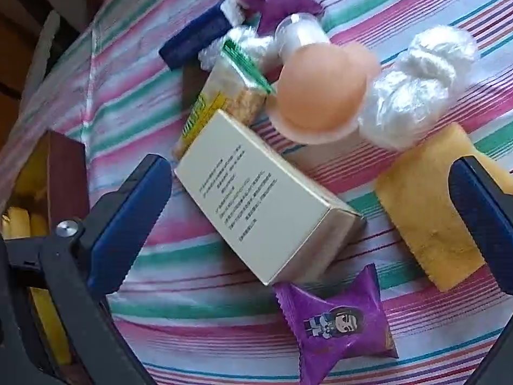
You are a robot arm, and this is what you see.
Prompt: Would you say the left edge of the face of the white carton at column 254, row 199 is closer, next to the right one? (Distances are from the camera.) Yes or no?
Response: no

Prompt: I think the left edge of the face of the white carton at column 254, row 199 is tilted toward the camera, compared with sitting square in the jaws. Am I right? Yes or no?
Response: no

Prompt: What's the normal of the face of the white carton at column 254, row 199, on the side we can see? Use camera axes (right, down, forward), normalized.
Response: (-0.59, -0.18, -0.79)

